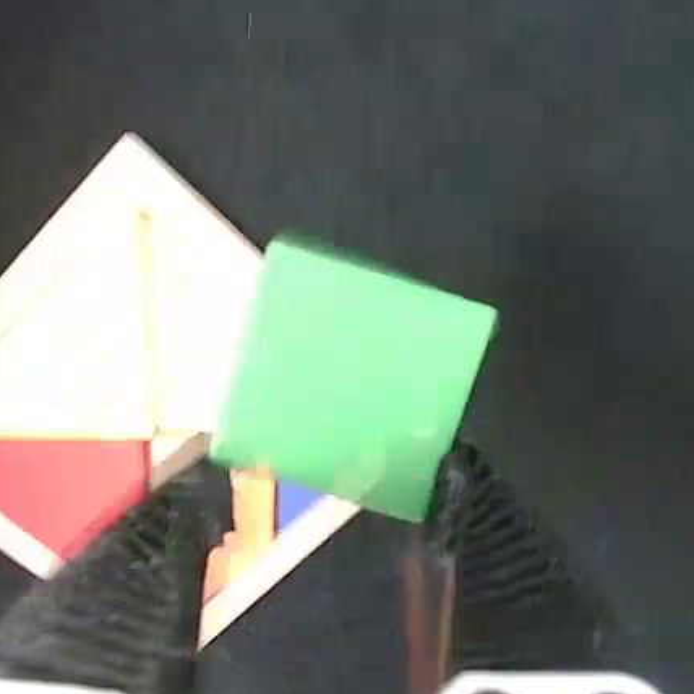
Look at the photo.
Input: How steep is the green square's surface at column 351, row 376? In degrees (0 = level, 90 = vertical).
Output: 11 degrees
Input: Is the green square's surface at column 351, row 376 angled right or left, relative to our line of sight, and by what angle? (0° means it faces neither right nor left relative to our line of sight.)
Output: 0 degrees
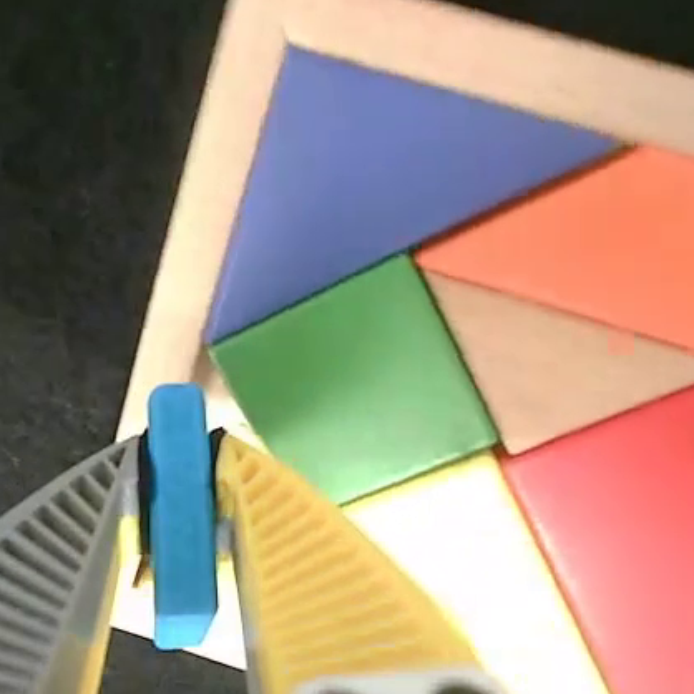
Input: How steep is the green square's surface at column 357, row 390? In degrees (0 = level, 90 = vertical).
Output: 1 degree
